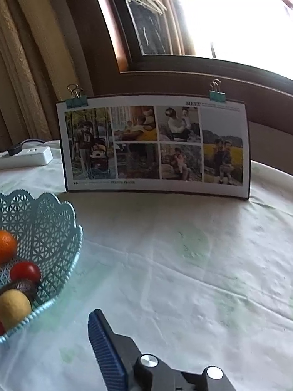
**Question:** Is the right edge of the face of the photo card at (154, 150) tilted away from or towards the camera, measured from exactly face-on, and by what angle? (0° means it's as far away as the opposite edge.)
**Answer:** away by 3 degrees

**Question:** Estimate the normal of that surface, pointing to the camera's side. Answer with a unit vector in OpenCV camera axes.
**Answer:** x=0.00, y=0.20, z=-0.98

